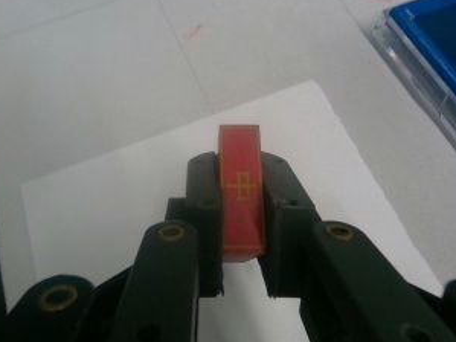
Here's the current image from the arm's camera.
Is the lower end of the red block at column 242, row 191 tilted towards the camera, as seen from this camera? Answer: Yes.
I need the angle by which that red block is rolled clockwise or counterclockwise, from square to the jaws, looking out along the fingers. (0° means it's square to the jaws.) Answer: 0 deg.
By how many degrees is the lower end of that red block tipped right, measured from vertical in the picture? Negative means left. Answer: 2
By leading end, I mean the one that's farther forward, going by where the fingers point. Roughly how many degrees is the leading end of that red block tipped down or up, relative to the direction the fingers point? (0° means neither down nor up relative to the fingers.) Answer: 48 deg up.
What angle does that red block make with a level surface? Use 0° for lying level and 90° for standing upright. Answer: 2 deg.
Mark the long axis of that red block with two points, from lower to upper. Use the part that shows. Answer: column 245, row 260 and column 239, row 125
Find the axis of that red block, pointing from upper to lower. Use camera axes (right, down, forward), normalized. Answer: x=0.02, y=0.93, z=-0.38
